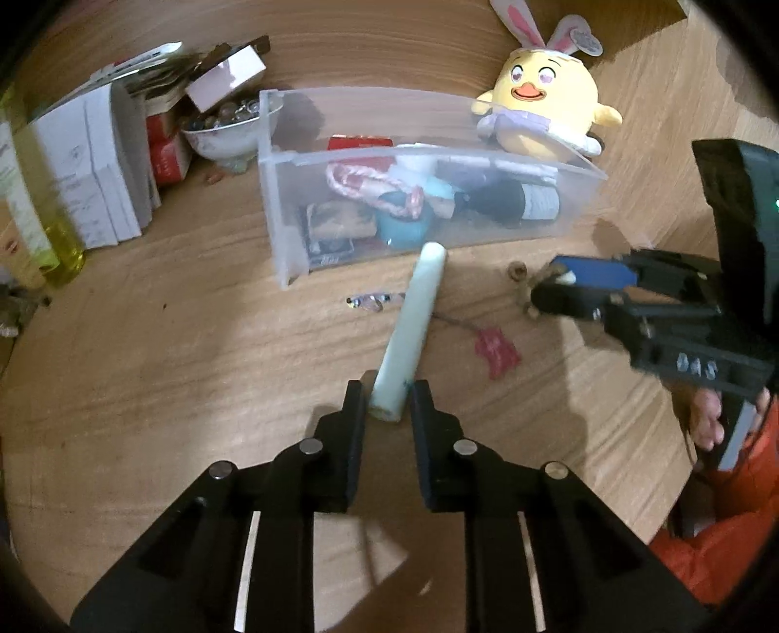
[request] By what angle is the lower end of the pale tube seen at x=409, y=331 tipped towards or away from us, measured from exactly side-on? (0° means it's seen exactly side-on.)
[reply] 37 deg towards us.
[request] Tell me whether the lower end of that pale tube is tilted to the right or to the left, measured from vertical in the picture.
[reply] To the left.
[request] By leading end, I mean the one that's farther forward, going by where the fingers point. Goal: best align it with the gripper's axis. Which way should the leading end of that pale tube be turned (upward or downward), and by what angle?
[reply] Turn it 38 deg downward.
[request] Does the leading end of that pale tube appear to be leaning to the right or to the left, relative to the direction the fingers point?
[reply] To the right.
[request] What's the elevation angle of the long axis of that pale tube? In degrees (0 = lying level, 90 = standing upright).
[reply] 2 deg.
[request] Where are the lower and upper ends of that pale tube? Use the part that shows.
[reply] x=380, y=419 and x=437, y=243
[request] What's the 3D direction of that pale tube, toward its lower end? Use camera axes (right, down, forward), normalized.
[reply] x=-0.29, y=0.77, z=-0.57
